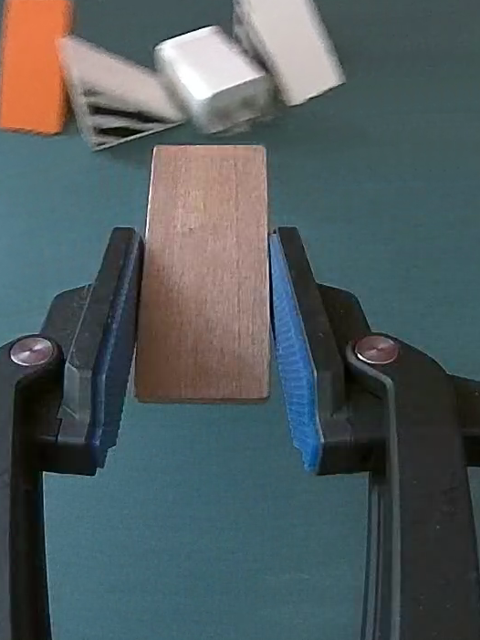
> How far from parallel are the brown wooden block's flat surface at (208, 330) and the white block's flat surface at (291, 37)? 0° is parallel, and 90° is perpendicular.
33°
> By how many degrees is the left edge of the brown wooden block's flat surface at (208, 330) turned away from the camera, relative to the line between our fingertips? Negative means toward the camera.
2
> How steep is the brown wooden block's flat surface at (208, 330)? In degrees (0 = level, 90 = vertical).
14°
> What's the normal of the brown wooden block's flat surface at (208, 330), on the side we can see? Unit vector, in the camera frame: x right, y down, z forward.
[0.03, -0.14, -0.99]
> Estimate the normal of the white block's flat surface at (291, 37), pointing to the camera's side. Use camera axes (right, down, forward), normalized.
[0.34, 0.33, -0.88]
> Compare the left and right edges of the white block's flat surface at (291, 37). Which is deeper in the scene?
The right edge
